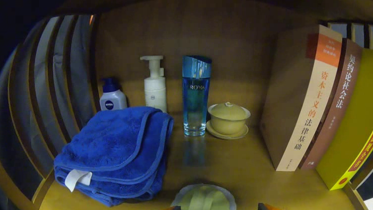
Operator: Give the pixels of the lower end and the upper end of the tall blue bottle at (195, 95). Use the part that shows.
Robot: (194, 135) and (199, 55)
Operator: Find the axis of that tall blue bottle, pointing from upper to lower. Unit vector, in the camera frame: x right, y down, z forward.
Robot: (-0.01, 0.92, 0.40)
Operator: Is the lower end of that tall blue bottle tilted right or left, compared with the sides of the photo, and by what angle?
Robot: Left by 4 degrees.
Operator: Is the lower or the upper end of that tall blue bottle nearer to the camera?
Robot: The upper end.
